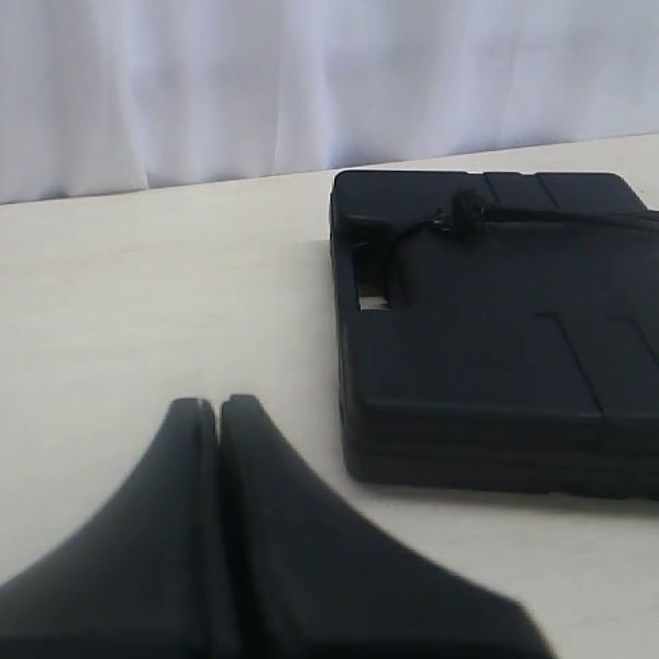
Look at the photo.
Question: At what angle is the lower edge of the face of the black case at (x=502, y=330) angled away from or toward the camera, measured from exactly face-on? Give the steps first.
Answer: Normal (right, down, forward): x=0.05, y=-0.80, z=-0.60
Result: toward the camera by 54°

